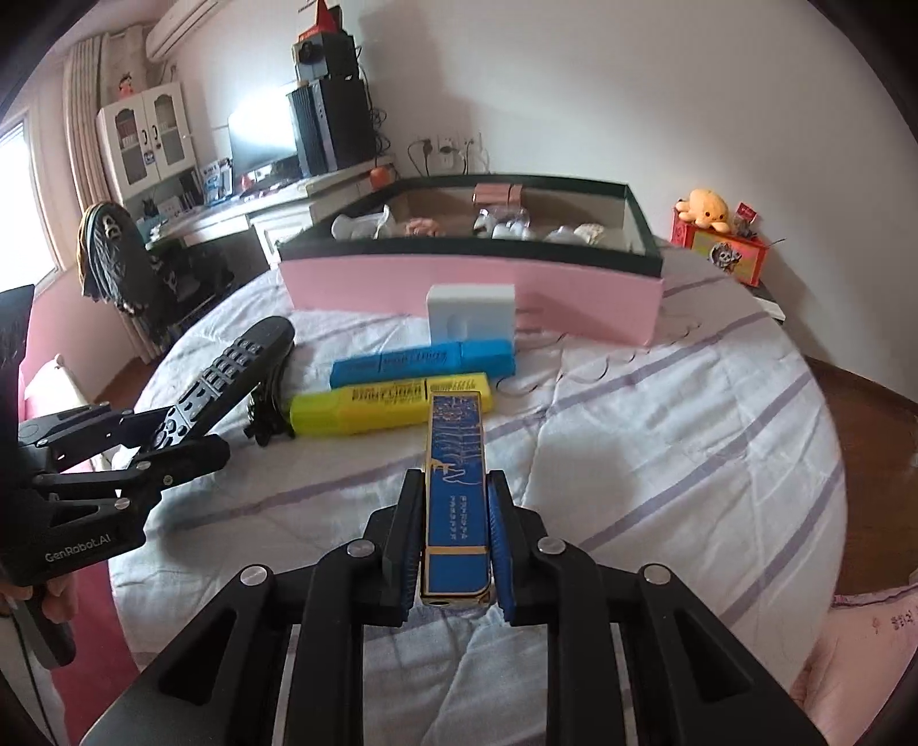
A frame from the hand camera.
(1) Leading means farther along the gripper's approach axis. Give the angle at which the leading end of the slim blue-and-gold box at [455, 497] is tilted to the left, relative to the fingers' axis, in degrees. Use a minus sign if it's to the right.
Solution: 0
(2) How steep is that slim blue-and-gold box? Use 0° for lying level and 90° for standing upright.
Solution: 6°.
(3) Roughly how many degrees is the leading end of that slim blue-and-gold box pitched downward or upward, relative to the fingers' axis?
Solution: 23° upward.
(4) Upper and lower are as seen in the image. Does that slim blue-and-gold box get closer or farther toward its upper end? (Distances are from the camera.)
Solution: Farther.
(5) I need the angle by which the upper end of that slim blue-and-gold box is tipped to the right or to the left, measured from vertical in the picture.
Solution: 1° to the left.
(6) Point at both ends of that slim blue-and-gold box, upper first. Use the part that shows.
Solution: [454, 389] and [457, 604]
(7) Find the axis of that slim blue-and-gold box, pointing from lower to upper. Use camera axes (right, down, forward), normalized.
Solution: x=-0.02, y=-0.57, z=0.82
